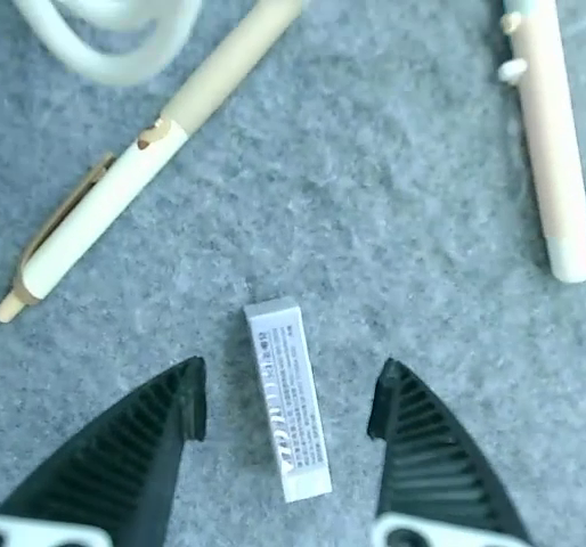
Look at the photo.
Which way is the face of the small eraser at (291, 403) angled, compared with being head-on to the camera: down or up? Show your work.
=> Normal (right, down, forward): [0.18, 0.15, -0.97]
Result: Down.
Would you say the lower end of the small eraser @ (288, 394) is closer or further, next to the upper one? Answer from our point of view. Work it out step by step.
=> Ends: lower (308, 499); upper (270, 300)
Axis, upper to lower (right, down, forward): [0.18, 0.97, 0.19]
Result: Further.
